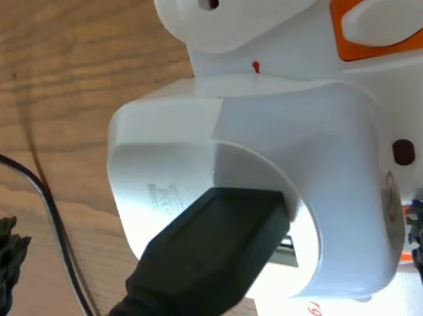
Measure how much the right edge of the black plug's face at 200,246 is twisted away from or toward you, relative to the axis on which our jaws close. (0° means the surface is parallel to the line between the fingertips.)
Toward me by 11 degrees.

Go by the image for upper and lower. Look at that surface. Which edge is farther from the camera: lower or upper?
The upper edge.

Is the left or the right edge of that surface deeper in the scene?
The left edge.

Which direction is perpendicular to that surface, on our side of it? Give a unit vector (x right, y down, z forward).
(-0.17, -0.92, -0.36)

